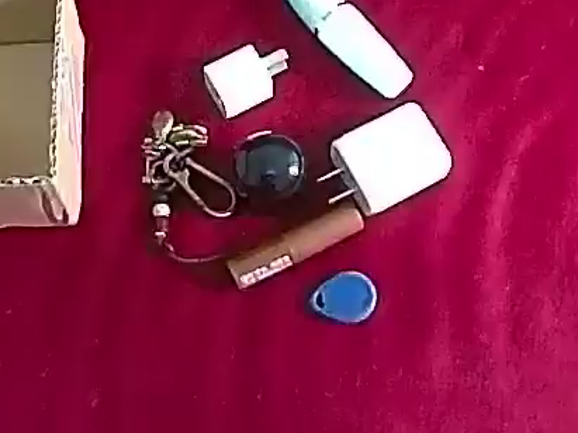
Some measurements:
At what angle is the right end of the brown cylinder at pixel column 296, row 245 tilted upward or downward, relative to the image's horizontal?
Upward by 27 degrees
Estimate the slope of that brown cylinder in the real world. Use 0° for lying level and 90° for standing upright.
1 degree
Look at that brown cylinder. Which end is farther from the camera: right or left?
The right end
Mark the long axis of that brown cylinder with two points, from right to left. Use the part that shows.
column 360, row 212 and column 231, row 278
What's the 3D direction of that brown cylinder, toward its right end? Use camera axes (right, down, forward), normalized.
x=0.87, y=-0.45, z=0.17
